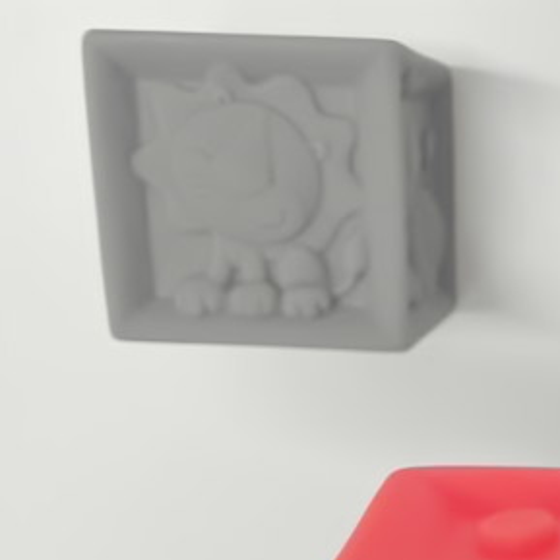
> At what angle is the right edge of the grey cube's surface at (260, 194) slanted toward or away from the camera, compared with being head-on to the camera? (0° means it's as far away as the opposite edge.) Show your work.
Normal (right, down, forward): [-0.37, 0.09, -0.92]
Result: Toward by 23 degrees.
